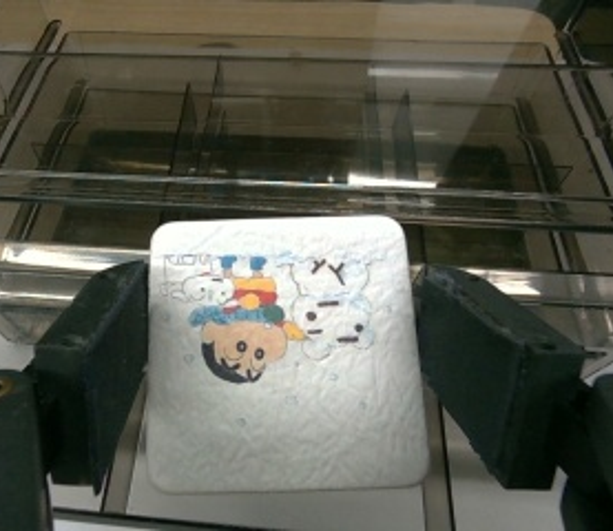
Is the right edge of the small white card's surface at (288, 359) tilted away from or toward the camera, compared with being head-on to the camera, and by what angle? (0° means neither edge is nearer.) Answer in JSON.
{"direction": "away", "degrees": 5}

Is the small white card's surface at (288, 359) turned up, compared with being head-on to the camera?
Yes.

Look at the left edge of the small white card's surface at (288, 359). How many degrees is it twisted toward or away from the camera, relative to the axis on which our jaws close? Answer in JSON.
{"direction": "away", "degrees": 1}

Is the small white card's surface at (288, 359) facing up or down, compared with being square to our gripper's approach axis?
Up.

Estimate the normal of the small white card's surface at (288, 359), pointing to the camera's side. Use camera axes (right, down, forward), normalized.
x=0.11, y=-0.36, z=-0.92

